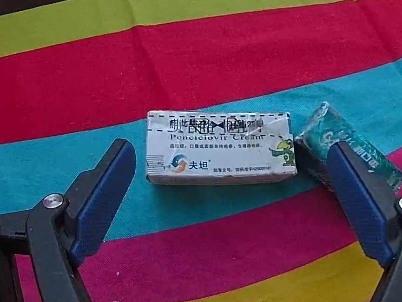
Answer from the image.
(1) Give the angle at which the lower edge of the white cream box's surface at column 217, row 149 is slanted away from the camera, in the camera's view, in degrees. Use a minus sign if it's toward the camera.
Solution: -13
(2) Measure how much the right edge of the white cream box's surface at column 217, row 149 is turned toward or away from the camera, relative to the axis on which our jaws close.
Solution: 9 deg away from the camera
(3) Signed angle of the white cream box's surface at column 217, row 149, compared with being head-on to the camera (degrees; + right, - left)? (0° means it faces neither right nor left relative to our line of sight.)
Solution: 8
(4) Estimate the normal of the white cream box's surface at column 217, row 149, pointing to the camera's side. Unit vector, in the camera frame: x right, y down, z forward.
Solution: (0.08, -0.23, -0.97)
